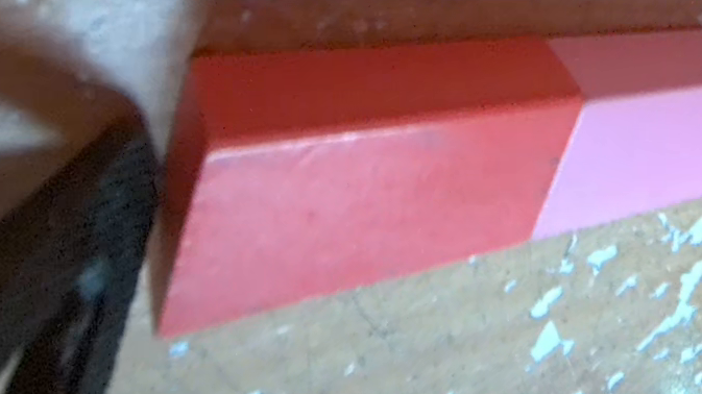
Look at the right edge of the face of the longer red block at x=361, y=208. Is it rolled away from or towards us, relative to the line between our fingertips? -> Away from us.
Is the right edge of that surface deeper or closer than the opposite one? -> Deeper.
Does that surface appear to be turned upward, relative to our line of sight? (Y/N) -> N
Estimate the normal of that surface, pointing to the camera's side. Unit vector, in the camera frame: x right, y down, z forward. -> [0.34, 0.72, -0.61]
